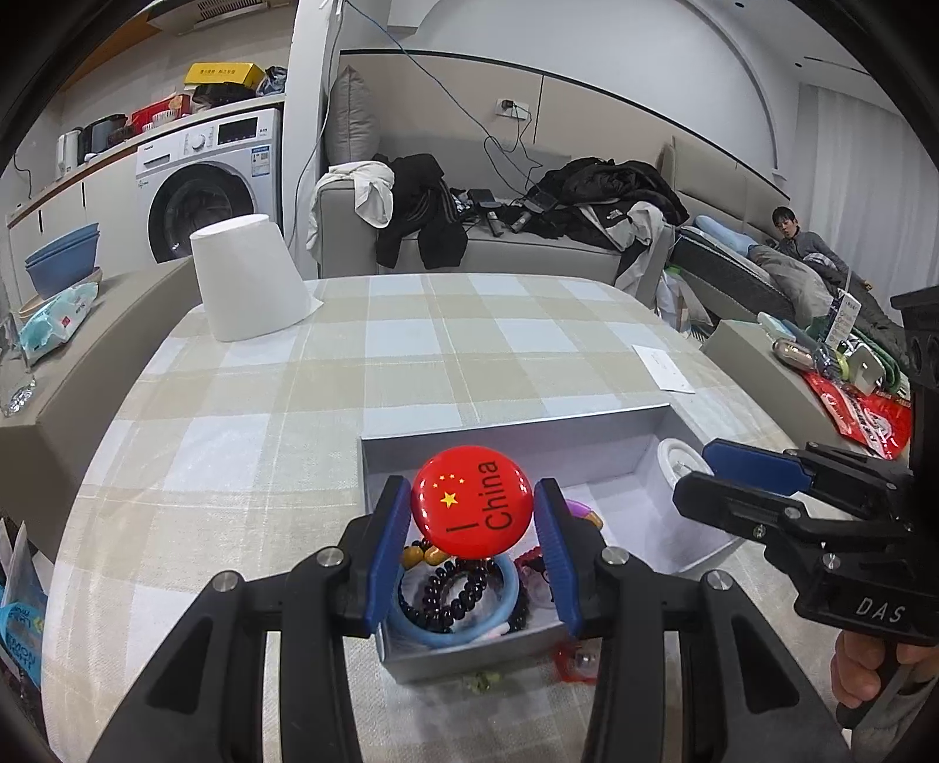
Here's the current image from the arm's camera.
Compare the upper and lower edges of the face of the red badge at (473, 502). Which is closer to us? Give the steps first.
Normal (right, down, forward): (-0.02, -0.67, -0.74)
Result: Lower.
